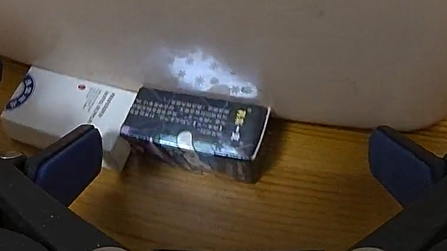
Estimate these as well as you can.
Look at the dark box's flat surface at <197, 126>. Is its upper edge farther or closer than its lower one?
Farther.
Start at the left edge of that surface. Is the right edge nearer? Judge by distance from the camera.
Yes.
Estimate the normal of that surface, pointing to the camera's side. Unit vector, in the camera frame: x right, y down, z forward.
[-0.09, -0.50, -0.86]
